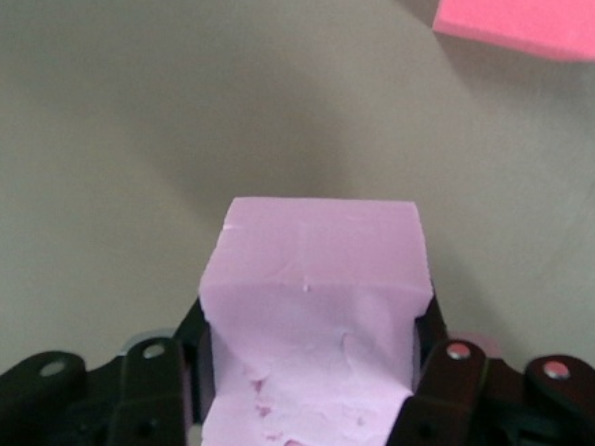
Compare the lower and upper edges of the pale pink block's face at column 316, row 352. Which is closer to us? Upper
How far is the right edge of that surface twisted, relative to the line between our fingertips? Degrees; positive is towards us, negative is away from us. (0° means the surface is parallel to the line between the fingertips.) -2
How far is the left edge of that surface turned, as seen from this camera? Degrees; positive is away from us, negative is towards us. 2
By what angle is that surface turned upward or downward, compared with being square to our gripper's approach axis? Down by 4°
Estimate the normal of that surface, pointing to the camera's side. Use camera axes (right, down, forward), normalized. [-0.06, 0.34, -0.94]
